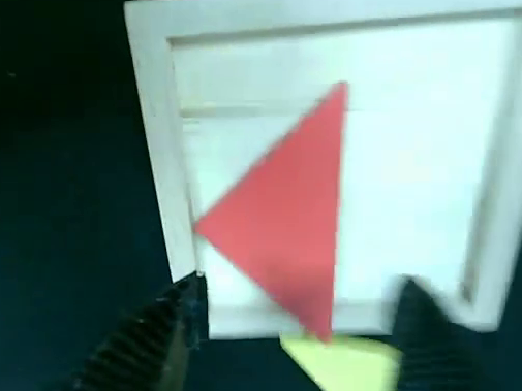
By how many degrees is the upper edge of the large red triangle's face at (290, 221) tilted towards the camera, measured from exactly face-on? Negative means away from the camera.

27

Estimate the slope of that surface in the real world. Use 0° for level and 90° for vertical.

1 degree

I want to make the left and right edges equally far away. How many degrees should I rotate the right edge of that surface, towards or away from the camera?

turn it towards the camera by 4 degrees

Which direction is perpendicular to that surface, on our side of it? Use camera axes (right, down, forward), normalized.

[0.00, 0.40, -0.92]

